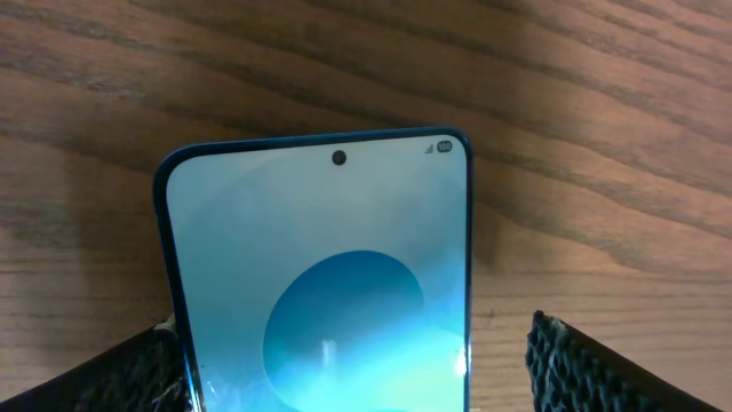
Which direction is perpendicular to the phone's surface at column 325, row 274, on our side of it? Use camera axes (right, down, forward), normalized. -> x=0.24, y=0.18, z=-0.96
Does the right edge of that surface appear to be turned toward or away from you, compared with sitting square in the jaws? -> away from me
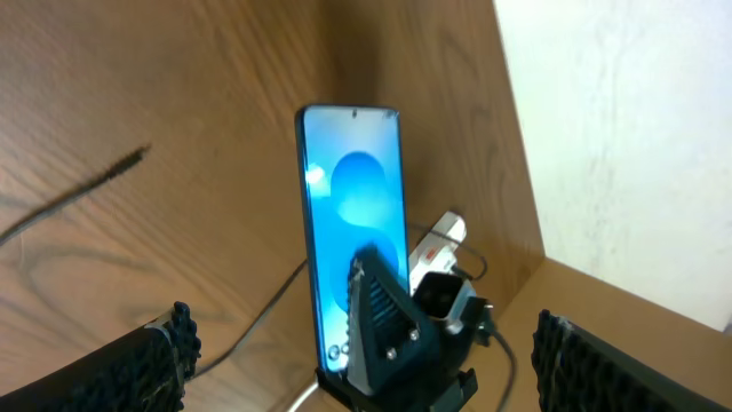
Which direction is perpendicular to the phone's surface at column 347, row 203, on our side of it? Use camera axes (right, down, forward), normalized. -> x=0.63, y=0.05, z=-0.77
